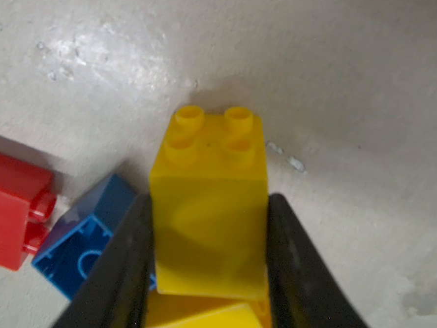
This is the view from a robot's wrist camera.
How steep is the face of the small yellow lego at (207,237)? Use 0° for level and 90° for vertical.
5 degrees
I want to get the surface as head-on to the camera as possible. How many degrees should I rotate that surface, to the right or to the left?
turn it 6 degrees right
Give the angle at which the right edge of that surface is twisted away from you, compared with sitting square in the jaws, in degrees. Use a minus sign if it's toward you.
-5
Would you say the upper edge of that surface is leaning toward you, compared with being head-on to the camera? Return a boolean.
true
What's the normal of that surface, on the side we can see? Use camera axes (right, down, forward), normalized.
x=-0.05, y=0.51, z=-0.86
